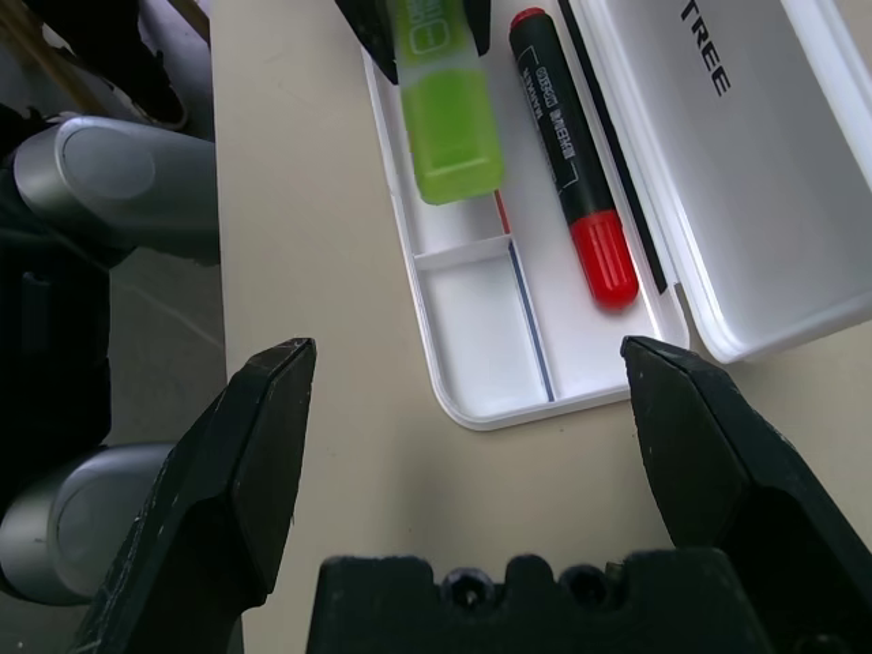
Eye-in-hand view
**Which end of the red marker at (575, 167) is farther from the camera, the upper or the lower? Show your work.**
Ends: upper (526, 10); lower (620, 310)
Axis, lower to upper (right, down, forward): (-0.20, -0.95, 0.26)
Result: upper

